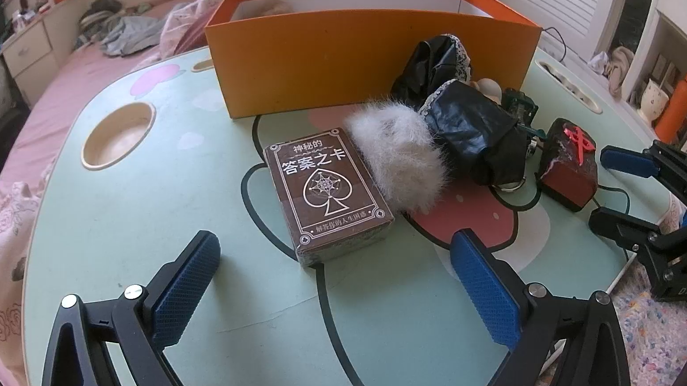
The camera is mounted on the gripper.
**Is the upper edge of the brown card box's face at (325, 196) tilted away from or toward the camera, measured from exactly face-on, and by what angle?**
29° away from the camera

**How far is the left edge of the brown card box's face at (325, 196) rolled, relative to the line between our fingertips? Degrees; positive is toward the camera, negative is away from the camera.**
-1

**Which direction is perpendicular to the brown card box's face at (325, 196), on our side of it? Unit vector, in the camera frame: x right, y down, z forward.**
x=0.02, y=-0.49, z=-0.87

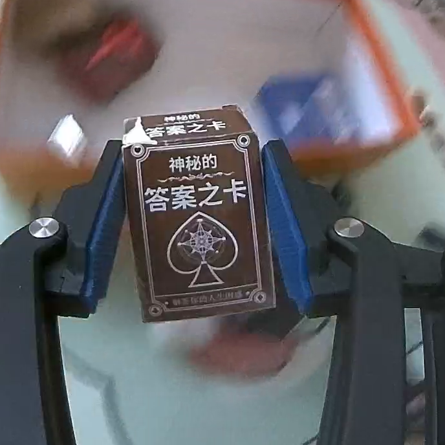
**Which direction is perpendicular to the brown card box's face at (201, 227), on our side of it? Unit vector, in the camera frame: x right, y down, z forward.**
x=0.20, y=0.03, z=-0.98

